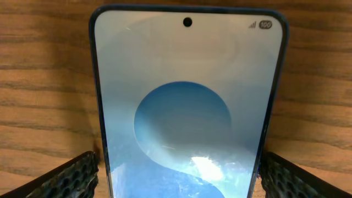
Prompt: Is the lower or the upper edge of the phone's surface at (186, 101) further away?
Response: The lower edge

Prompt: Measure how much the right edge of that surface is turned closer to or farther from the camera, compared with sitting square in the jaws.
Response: 1° closer to the camera

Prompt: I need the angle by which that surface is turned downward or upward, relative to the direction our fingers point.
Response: 6° upward

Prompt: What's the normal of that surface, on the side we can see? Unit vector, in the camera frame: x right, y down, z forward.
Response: [-0.03, 0.34, -0.94]

